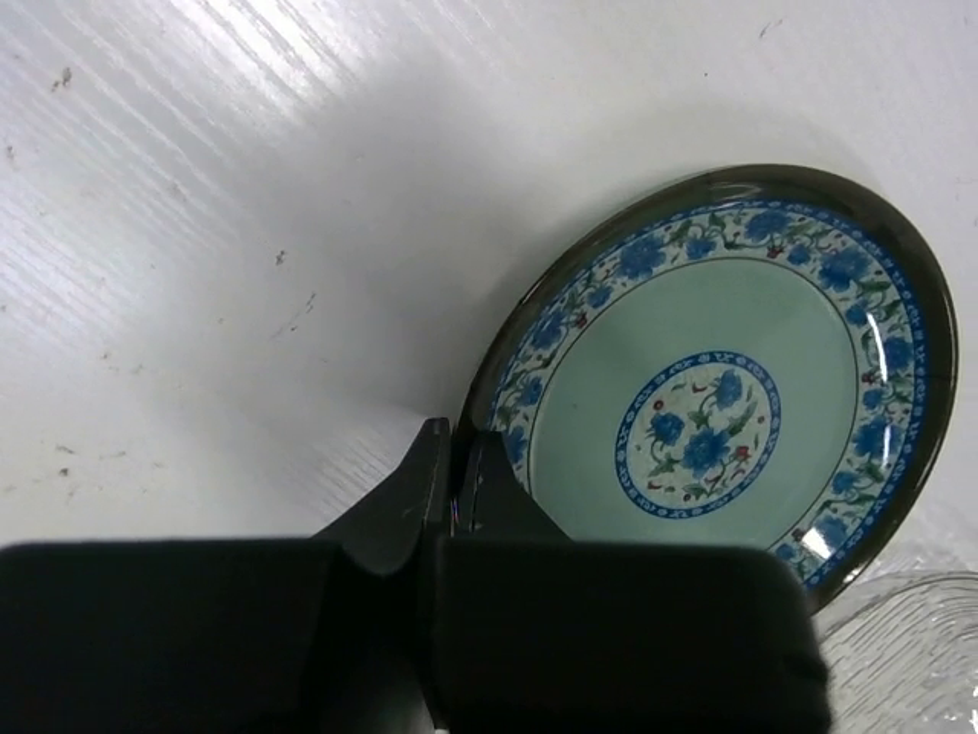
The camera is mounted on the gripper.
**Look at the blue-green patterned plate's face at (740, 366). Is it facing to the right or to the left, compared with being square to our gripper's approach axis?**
To the right.

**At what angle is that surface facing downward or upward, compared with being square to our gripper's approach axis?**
Upward by 30 degrees.

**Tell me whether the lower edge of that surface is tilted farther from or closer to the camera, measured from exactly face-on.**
Farther from the camera.

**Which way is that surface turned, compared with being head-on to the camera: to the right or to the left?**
To the right.

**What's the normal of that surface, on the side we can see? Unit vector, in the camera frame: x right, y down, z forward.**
x=0.20, y=0.34, z=-0.92

